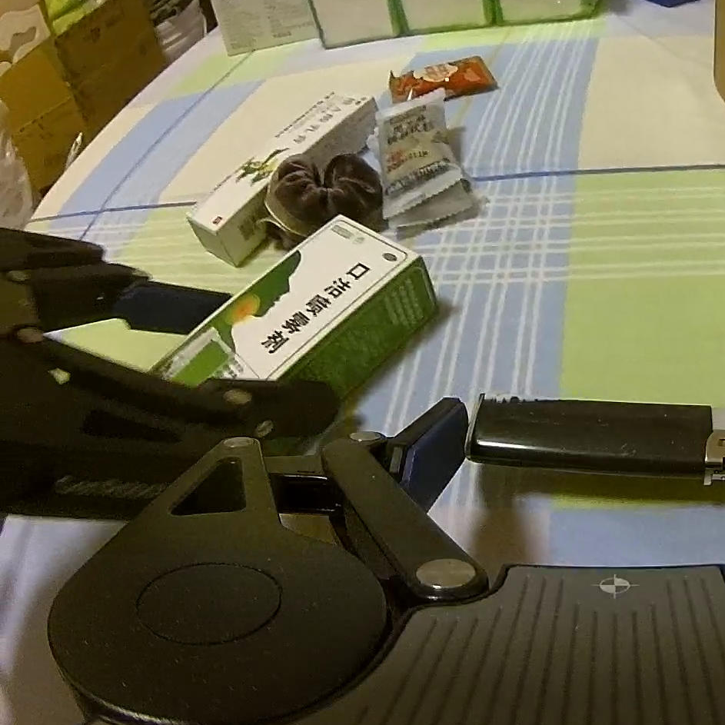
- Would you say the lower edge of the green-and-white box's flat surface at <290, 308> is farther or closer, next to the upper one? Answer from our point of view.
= closer
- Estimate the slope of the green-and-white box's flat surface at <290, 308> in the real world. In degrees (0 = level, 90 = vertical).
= 3 degrees
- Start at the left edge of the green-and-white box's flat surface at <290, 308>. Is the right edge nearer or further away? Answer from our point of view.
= nearer
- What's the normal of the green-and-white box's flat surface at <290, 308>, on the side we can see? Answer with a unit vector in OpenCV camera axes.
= [-0.30, -0.61, -0.73]
